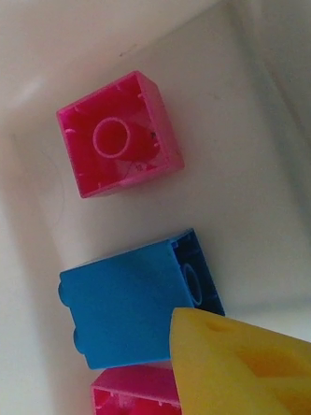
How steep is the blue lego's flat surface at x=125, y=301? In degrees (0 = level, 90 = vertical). 2 degrees.
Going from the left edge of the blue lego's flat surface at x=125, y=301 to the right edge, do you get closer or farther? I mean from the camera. Closer.
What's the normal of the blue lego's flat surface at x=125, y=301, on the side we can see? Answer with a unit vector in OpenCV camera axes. x=-0.33, y=0.07, z=-0.94
